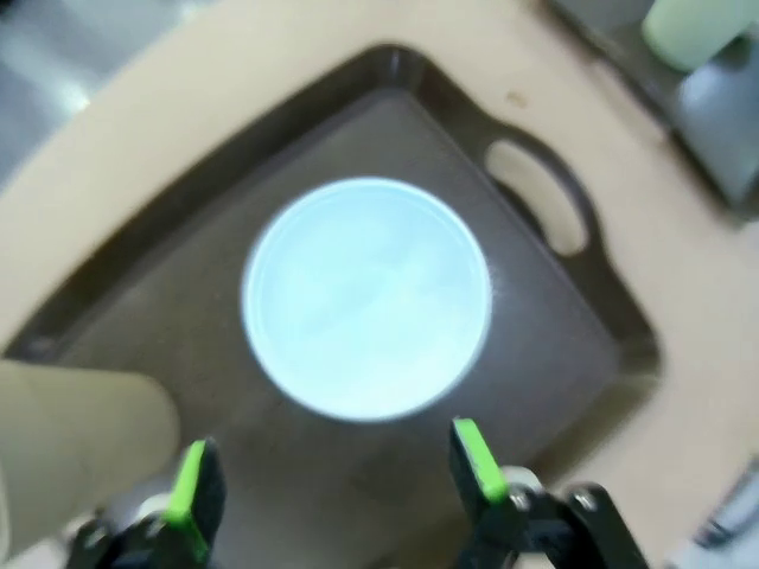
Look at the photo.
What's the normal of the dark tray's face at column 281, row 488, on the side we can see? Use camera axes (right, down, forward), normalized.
(0.01, -0.13, -0.99)

